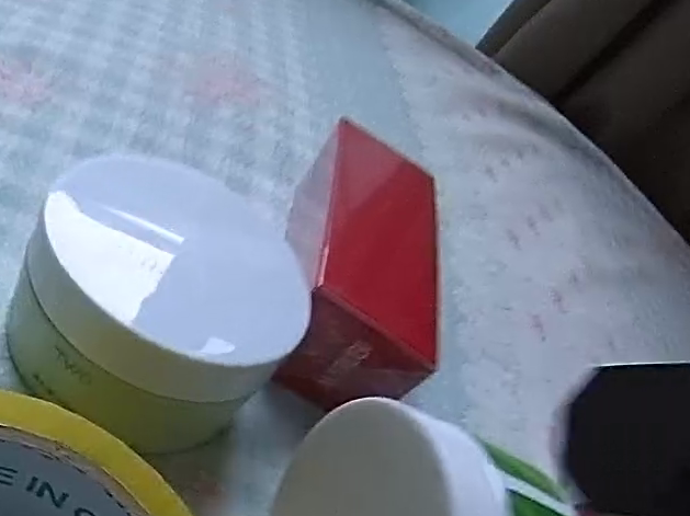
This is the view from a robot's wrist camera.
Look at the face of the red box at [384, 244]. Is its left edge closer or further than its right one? Closer.
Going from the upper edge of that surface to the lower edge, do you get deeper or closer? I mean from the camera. Closer.
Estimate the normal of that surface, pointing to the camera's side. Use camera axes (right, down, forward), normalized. x=0.54, y=-0.62, z=-0.57
